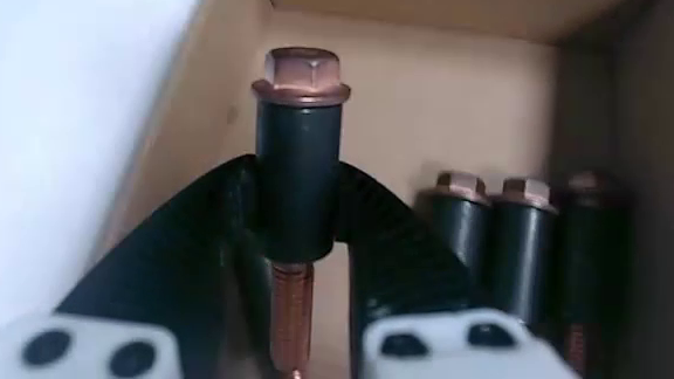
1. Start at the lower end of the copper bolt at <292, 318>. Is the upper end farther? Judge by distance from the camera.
no
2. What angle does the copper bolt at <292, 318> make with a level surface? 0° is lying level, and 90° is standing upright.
48°
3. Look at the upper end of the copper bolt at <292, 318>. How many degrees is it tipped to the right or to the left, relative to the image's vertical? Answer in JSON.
{"direction": "right", "degrees": 2}
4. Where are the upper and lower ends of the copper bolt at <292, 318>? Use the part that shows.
<293, 263> and <290, 377>
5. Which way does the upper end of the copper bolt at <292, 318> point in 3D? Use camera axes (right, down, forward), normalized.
(0.05, -0.87, -0.49)
